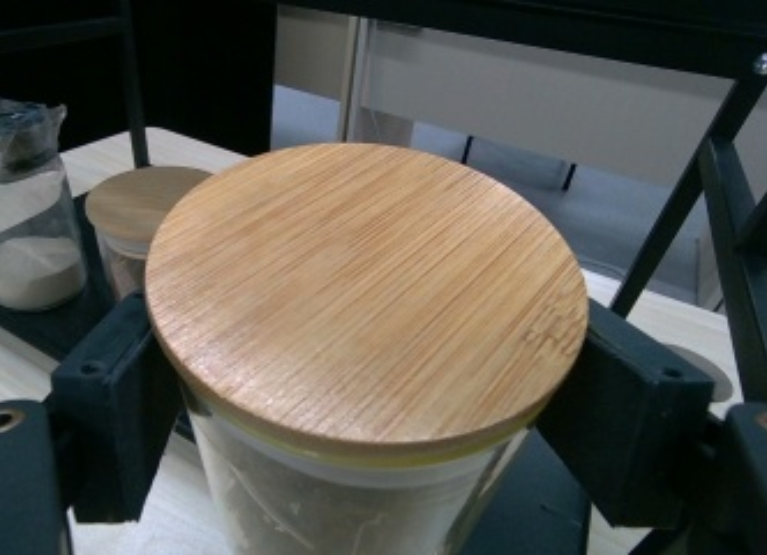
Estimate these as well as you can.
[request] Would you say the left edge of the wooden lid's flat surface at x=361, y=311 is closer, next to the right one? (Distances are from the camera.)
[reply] yes
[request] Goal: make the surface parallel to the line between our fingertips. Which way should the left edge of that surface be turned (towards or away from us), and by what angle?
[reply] turn it 3 degrees away from us
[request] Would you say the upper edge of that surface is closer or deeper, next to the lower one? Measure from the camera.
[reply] deeper
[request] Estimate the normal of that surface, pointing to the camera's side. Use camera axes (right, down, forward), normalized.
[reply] [0.17, -0.73, -0.67]
